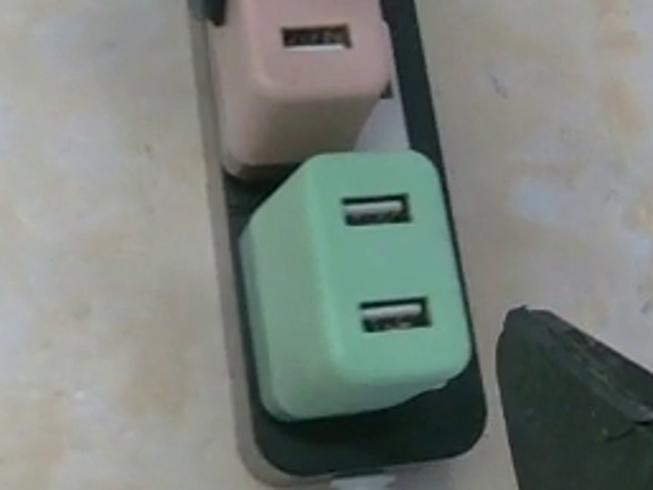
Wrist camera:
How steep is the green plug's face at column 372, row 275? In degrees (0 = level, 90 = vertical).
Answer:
5 deg
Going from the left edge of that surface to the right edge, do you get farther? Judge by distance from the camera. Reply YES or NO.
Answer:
YES
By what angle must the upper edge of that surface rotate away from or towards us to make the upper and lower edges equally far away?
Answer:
Turn it 13 deg towards us
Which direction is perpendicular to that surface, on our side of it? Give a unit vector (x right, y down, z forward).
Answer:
x=0.25, y=-0.25, z=-0.94
